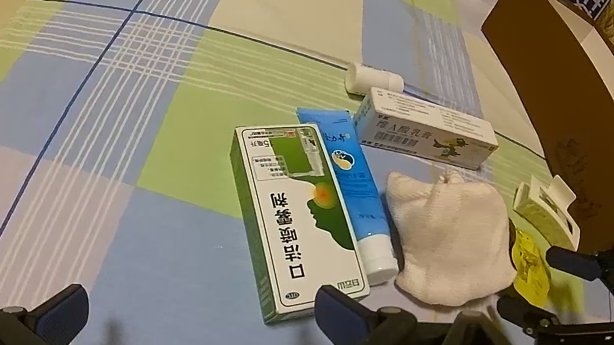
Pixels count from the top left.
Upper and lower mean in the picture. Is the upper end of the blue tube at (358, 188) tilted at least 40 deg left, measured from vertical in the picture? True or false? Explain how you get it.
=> Ends: upper (325, 96); lower (383, 282)
Result: false
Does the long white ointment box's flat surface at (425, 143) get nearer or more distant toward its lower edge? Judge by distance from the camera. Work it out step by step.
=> Normal (right, down, forward): x=0.03, y=0.82, z=-0.57
Result: more distant
